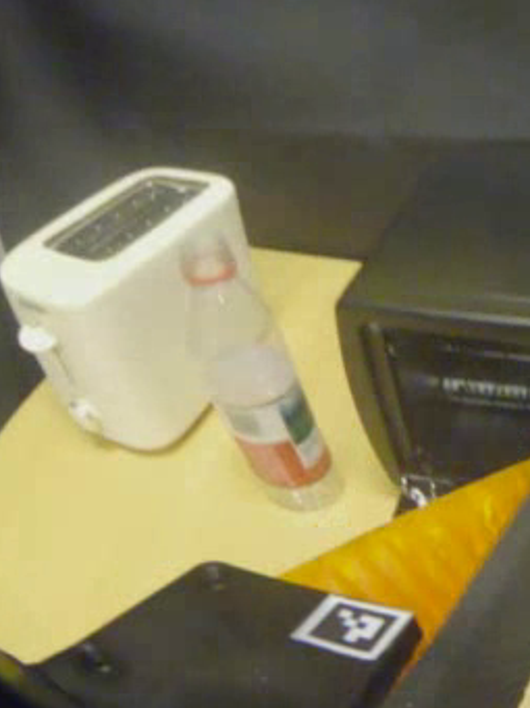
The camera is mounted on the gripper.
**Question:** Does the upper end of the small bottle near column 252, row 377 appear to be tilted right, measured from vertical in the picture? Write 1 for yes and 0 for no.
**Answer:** 0

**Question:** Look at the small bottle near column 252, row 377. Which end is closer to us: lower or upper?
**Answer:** Upper.

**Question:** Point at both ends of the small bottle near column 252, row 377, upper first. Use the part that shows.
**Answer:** column 203, row 242 and column 320, row 507

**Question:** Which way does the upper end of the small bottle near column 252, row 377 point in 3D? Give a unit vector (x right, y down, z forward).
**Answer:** x=-0.28, y=-0.83, z=-0.48

